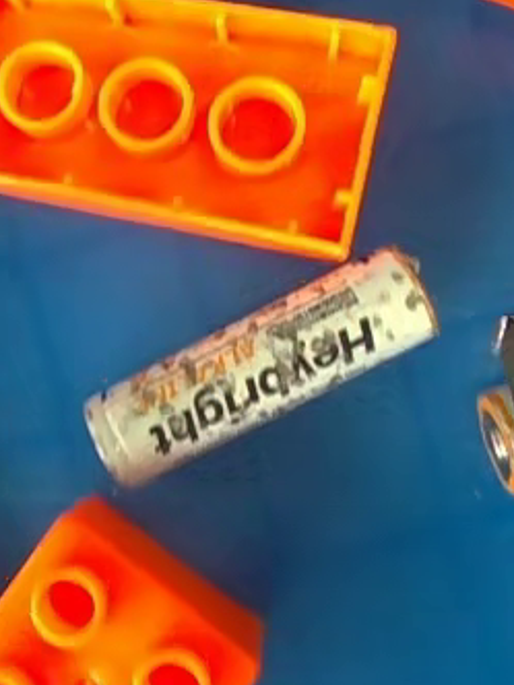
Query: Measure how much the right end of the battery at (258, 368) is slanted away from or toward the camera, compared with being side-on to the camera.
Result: 0 degrees
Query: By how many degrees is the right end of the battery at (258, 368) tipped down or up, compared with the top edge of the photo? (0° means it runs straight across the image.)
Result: up by 28 degrees
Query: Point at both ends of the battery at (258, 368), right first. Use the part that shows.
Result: (424, 280) and (97, 452)
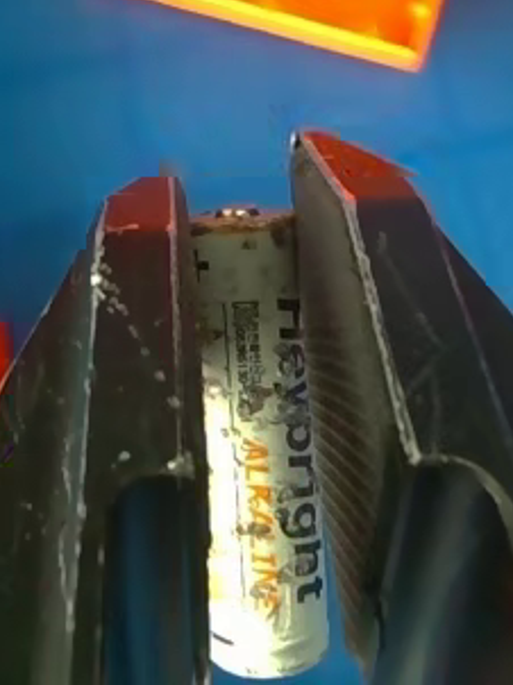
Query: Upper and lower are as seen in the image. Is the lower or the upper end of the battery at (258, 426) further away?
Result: lower
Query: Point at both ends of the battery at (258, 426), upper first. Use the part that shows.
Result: (239, 208) and (279, 677)
